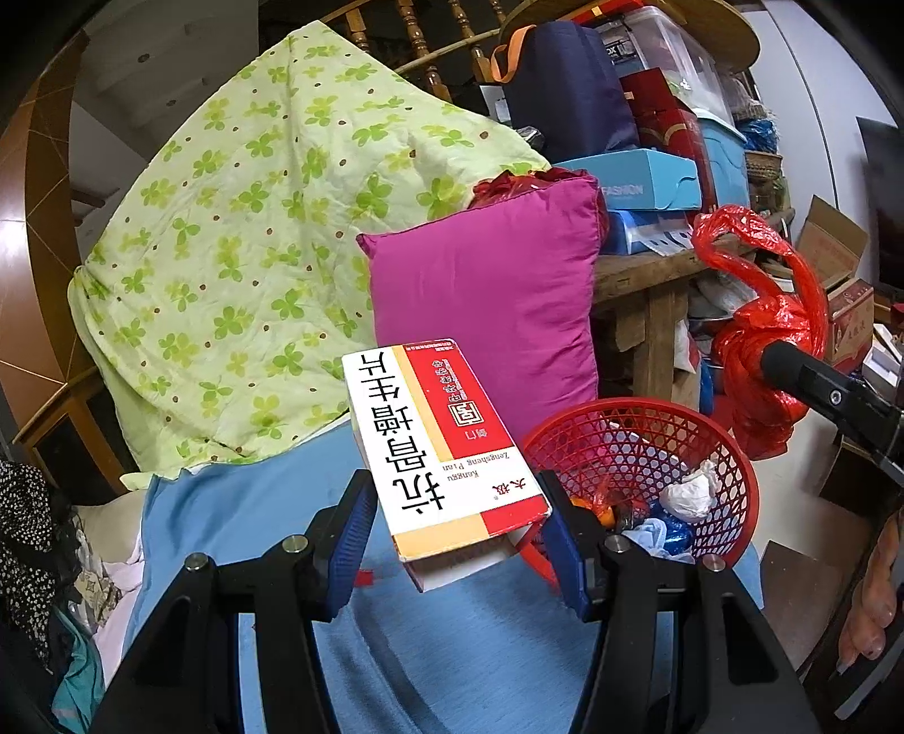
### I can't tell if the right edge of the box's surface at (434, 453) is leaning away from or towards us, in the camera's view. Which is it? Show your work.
Normal (right, down, forward): [0.18, -0.74, -0.65]
Result: away from us

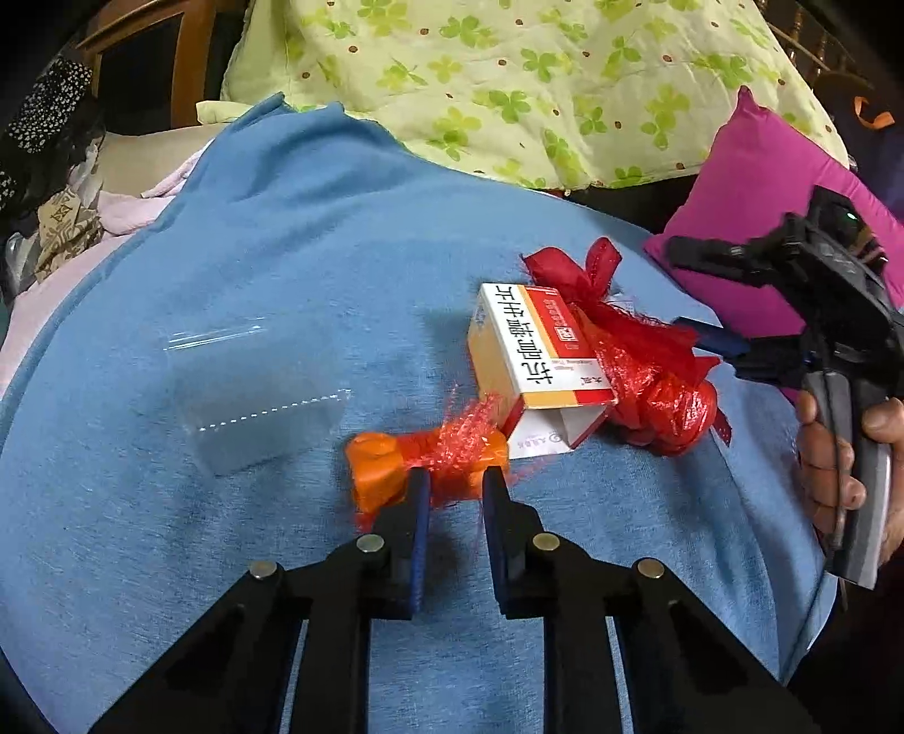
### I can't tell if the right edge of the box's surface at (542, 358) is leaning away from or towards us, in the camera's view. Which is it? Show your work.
Normal (right, down, forward): [0.14, -0.65, -0.75]
Result: away from us

